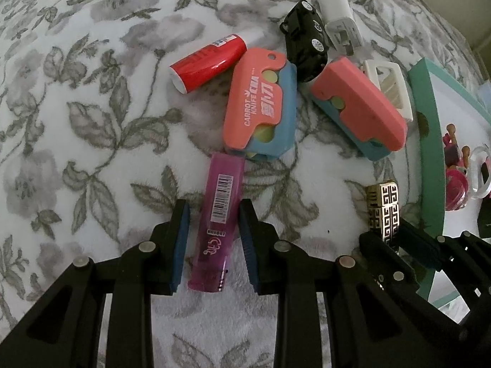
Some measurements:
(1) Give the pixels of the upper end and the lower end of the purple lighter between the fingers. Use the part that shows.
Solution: x=230, y=154 and x=203, y=291
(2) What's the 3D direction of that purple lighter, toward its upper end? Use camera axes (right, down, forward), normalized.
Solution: x=0.17, y=-0.98, z=0.06
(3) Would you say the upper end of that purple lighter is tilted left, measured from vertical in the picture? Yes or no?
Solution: No
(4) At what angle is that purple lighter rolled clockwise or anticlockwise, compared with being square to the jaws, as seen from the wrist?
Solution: Clockwise by 12 degrees
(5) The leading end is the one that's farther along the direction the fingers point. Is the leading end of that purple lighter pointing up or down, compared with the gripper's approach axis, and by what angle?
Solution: Up by 64 degrees
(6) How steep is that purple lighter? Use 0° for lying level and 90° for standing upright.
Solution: 3 degrees
